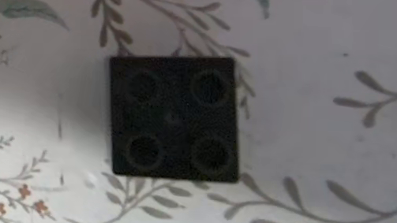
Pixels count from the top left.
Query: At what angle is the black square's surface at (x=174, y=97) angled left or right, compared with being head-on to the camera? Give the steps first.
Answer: Normal (right, down, forward): (0.21, 0.00, -0.98)
Result: 11° right
